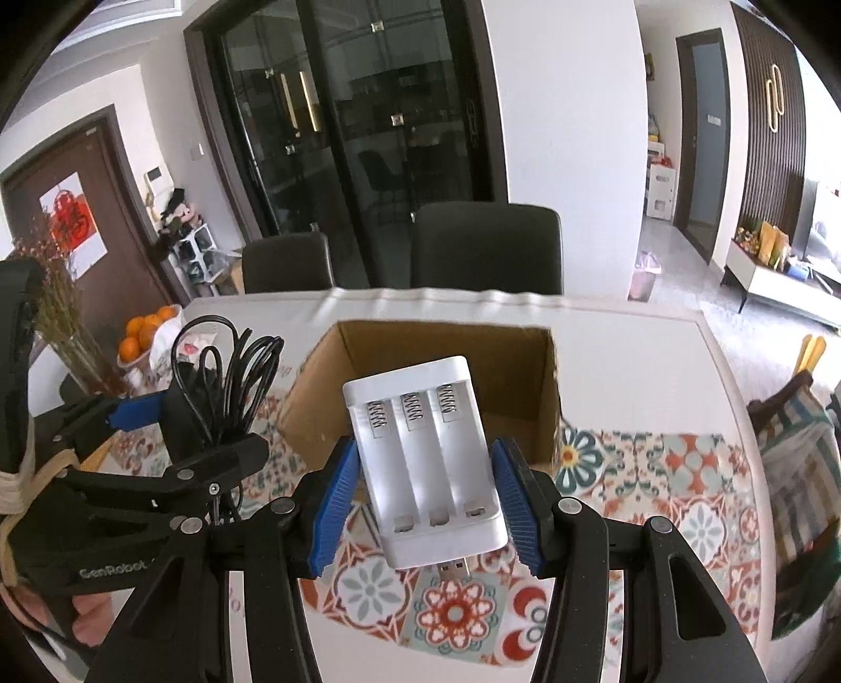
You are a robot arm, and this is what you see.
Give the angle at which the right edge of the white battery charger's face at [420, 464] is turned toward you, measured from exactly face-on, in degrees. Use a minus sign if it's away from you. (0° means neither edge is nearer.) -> 3
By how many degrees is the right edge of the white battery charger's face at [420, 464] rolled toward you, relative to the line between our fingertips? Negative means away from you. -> 3
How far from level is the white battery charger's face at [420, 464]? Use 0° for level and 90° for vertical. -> 28 deg.
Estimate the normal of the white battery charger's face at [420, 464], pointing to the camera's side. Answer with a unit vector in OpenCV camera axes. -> (-0.06, -0.37, -0.93)
